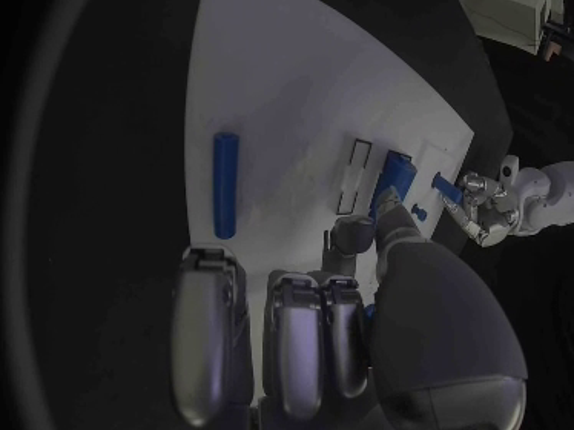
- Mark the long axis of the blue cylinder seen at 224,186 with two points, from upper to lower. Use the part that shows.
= 228,133 and 224,239
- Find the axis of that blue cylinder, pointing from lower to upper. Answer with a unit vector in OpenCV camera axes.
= (0.16, -0.87, -0.46)
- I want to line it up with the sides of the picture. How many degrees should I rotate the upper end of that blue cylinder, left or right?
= Turn it left by 2°.
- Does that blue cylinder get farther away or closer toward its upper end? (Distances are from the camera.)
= Closer.
